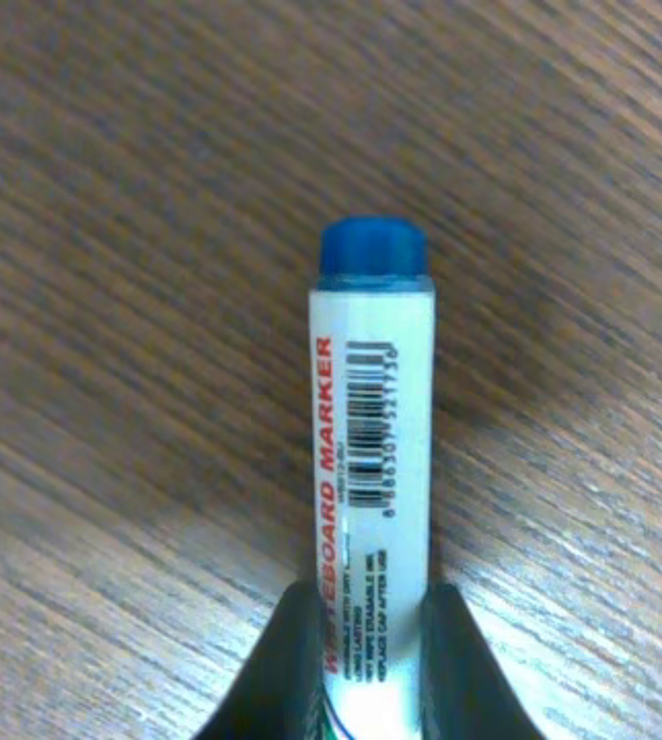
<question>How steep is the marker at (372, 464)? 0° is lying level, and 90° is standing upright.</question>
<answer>8 degrees</answer>
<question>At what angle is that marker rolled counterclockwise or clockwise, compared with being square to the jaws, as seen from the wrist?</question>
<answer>1 degree counterclockwise</answer>
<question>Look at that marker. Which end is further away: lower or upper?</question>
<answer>Lower</answer>
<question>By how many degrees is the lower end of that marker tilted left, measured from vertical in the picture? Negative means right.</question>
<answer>-1</answer>
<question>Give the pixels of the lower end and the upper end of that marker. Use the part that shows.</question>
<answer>(375, 738) and (369, 216)</answer>
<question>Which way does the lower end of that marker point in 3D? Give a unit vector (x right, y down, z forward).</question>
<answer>x=0.03, y=0.96, z=0.28</answer>
